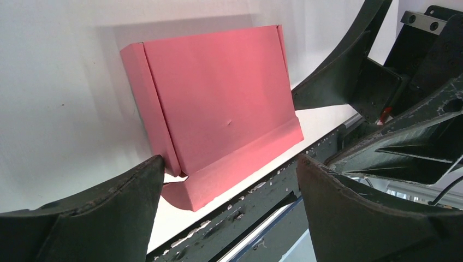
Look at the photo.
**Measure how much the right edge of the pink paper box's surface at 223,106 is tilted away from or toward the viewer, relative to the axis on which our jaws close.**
away by 39 deg

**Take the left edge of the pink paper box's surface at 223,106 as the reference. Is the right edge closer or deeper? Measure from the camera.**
deeper

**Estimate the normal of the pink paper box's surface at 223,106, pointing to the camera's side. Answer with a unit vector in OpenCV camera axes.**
(0.62, 0.00, -0.78)

